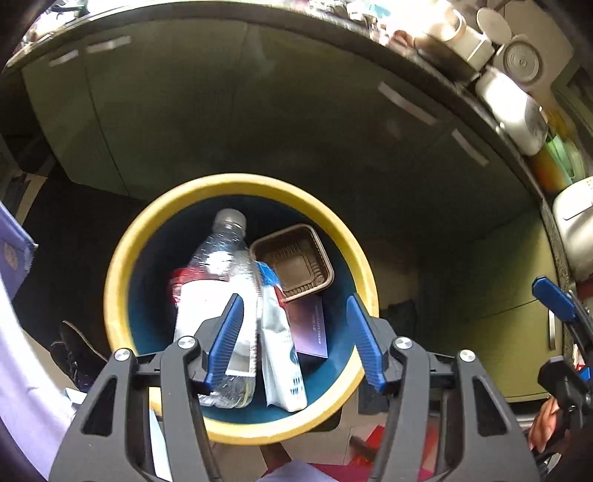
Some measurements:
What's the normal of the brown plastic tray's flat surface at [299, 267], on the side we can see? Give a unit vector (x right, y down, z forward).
[-0.16, -0.35, -0.92]
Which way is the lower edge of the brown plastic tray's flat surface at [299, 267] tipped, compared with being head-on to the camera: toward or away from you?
Toward
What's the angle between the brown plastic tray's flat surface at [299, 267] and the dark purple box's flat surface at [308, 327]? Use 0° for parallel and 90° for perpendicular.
54°
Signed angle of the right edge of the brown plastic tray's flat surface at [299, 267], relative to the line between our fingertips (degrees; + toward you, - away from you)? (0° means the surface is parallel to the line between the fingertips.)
10
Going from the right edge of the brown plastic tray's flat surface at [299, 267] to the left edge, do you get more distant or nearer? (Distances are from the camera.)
More distant
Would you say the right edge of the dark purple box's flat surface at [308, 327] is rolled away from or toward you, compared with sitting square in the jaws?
Away
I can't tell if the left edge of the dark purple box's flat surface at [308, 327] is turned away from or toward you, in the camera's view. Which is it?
Toward
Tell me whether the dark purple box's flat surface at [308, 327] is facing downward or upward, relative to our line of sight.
Up
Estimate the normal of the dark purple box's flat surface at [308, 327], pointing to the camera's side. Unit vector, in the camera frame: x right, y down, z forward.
[0.63, -0.55, -0.54]
